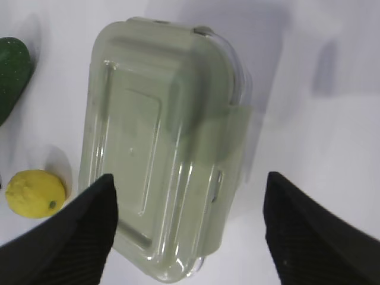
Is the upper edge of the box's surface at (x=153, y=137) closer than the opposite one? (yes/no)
yes

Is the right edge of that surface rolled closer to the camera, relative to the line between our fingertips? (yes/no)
yes

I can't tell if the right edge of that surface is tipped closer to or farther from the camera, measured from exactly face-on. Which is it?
closer

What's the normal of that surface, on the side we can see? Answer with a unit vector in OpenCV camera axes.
[-0.57, 0.13, -0.81]

